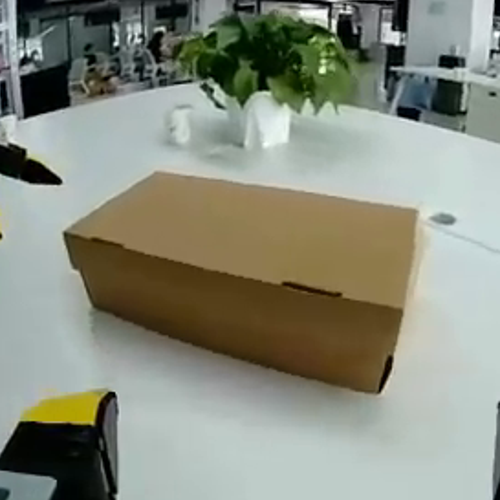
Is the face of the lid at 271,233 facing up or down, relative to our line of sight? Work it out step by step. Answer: Normal (right, down, forward): x=-0.04, y=-0.85, z=-0.52
Result: up
